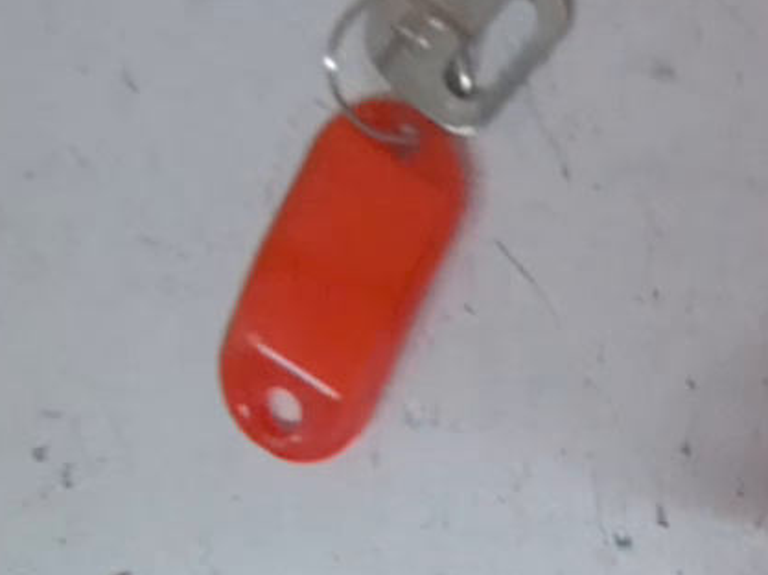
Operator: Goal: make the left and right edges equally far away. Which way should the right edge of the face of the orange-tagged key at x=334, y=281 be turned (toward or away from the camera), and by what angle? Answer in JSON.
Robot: {"turn": "away", "degrees": 28}
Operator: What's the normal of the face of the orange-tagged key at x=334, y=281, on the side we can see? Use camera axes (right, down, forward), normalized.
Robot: [-0.44, -0.01, -0.90]
